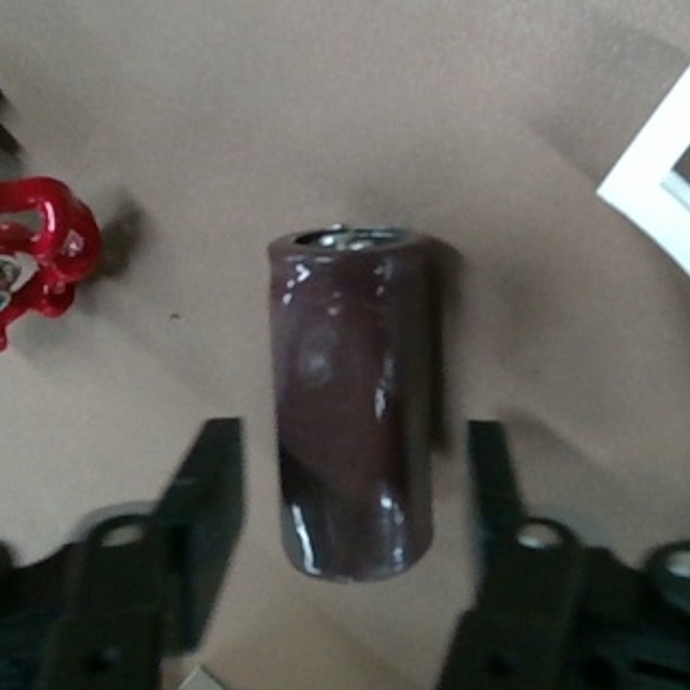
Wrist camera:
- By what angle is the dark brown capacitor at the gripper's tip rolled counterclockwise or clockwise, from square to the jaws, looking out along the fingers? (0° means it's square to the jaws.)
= 1 deg CCW
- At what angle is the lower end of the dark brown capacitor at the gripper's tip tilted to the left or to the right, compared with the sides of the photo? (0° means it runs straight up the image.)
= 3 deg right
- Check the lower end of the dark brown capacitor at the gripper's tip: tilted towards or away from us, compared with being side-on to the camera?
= away
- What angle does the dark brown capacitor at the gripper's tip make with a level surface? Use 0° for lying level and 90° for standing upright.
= 2 deg
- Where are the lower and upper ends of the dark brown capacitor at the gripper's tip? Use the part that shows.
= [360, 580] and [342, 227]
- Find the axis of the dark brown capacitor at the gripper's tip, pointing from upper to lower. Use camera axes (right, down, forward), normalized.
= x=0.05, y=0.97, z=0.25
